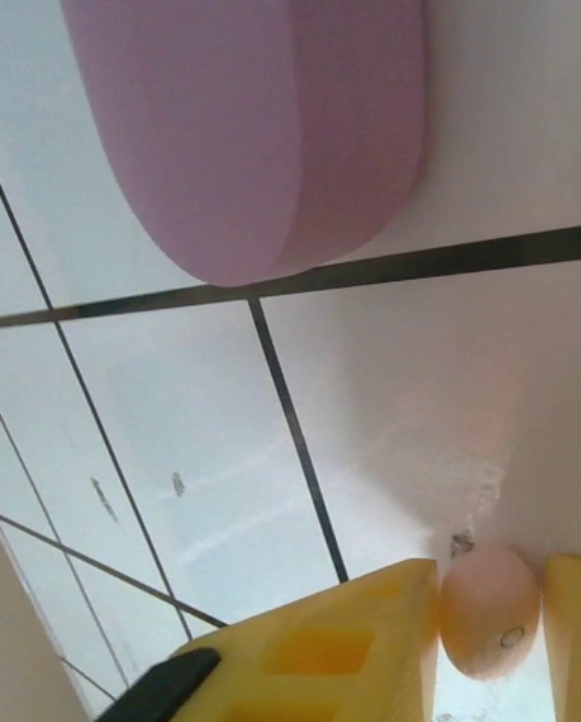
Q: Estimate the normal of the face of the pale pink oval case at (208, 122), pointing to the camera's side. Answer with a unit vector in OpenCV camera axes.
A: [-0.73, 0.39, -0.57]
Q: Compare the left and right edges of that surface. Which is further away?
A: the left edge
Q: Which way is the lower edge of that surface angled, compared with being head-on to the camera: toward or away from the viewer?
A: away from the viewer
